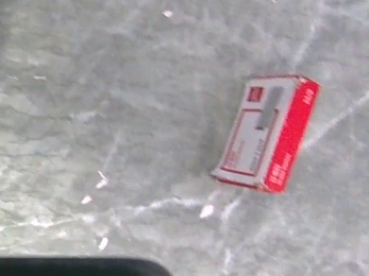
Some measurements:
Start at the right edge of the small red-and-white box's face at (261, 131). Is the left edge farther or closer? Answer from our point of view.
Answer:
farther
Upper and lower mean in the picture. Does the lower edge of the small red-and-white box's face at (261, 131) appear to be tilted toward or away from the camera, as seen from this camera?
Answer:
toward the camera
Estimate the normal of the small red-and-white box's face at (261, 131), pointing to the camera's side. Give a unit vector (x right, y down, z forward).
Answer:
[-0.73, -0.31, -0.61]
